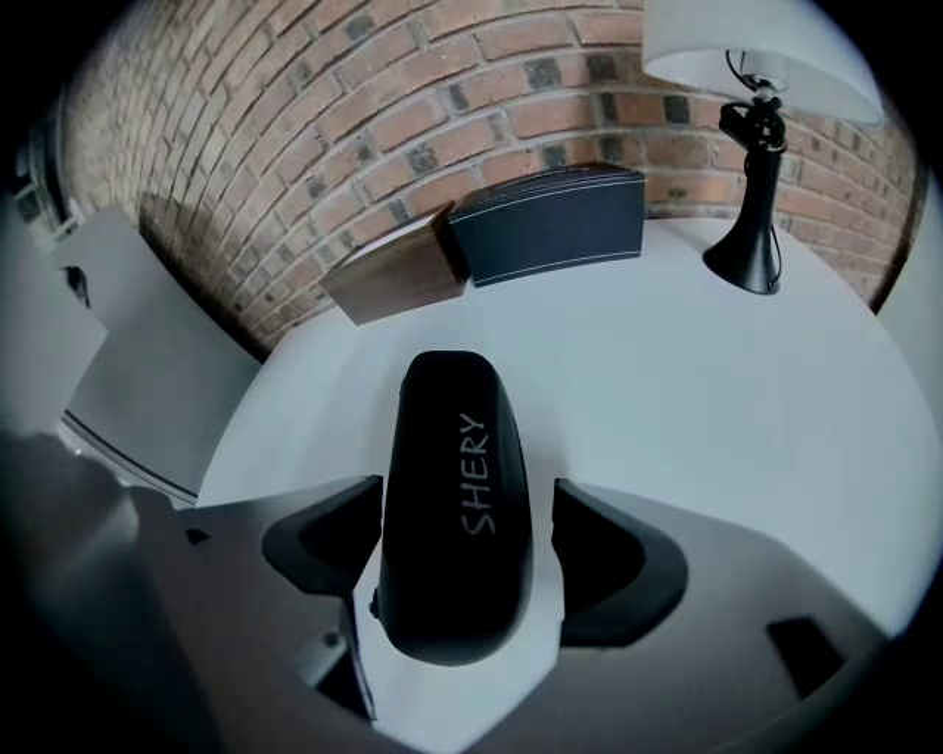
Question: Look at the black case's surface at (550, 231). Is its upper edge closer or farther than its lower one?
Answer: closer

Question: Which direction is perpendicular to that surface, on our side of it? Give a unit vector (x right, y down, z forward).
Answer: (-0.11, 0.82, -0.56)

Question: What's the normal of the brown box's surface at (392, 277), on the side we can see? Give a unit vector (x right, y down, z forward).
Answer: (-0.13, 0.81, -0.58)

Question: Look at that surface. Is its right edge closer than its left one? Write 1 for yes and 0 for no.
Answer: 1

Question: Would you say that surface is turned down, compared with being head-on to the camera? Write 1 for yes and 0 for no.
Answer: 1

